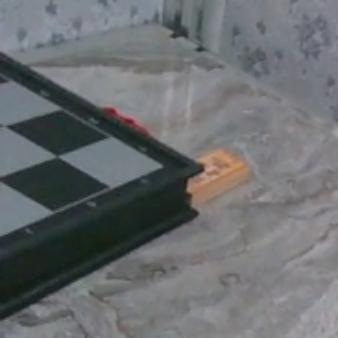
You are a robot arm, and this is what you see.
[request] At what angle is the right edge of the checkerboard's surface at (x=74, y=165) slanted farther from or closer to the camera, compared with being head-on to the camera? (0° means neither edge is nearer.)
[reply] farther from the camera by 4 degrees
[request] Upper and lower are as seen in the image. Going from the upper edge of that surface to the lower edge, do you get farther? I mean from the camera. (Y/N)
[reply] N
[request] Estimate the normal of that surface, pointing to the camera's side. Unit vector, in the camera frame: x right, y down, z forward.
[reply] (0.09, -0.81, -0.57)
